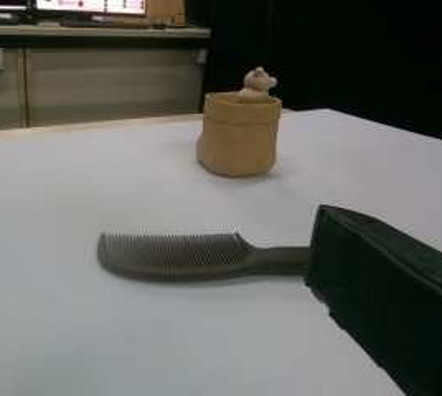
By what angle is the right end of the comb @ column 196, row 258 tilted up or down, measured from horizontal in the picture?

2 degrees down

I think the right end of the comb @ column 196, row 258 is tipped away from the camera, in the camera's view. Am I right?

yes

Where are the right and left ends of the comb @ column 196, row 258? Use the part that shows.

column 309, row 263 and column 98, row 254

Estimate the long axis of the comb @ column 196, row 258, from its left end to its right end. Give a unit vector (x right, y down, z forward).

x=0.98, y=0.03, z=0.20

